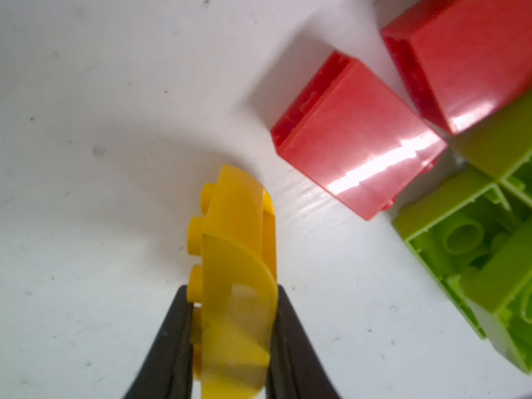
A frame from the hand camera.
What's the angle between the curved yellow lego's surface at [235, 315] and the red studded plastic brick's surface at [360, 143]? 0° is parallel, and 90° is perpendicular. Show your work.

Normal (right, down, forward): (0.04, 0.52, -0.85)
Other normal: (0.10, 0.57, -0.82)
Result: 5 degrees.

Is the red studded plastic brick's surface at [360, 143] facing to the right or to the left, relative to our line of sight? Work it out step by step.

Normal (right, down, forward): (0.10, 0.57, -0.82)
Result: To the right.

